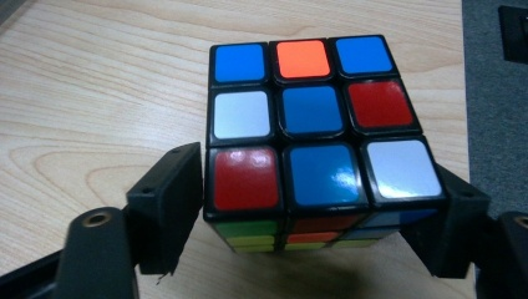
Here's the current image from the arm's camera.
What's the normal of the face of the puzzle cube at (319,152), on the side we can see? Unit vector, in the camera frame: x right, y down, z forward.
x=-0.01, y=-0.46, z=-0.89
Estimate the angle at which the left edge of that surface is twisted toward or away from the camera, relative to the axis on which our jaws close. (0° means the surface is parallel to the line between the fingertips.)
away by 1 degree
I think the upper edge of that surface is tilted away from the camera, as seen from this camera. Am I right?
yep
